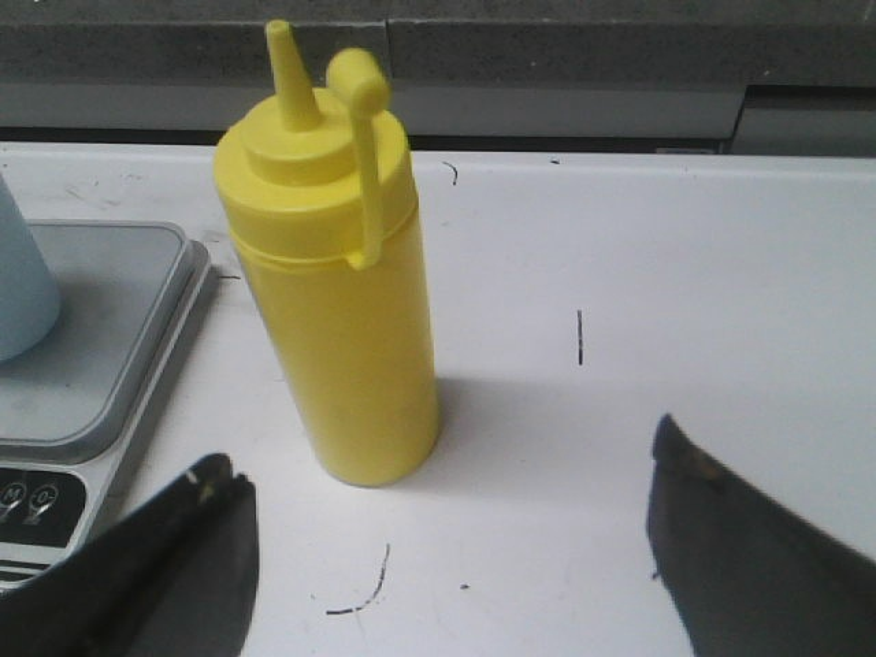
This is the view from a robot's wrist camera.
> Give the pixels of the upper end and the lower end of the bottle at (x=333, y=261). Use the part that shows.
(x=278, y=20) and (x=383, y=484)
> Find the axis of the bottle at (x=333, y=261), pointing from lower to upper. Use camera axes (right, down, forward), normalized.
(-0.06, -0.67, -0.74)
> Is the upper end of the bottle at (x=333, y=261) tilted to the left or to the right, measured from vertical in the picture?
Left
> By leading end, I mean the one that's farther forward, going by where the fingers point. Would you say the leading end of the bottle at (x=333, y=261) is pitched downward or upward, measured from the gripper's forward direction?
Down
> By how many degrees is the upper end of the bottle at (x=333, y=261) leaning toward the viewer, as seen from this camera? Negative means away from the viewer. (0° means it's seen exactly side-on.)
46
